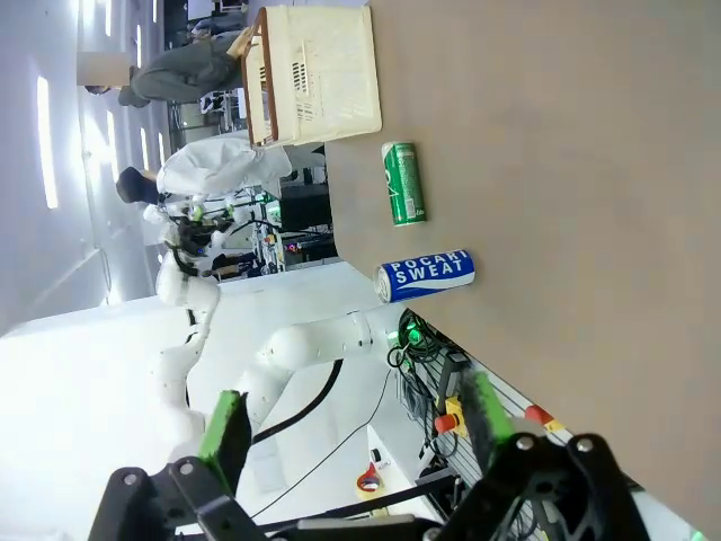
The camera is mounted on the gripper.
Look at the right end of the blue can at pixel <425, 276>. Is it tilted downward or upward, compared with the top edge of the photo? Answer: Up.
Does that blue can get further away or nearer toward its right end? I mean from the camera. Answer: Further away.
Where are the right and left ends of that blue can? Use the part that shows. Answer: <474, 263> and <375, 288>
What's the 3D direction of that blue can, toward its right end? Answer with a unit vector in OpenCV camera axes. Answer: x=0.94, y=-0.22, z=0.27
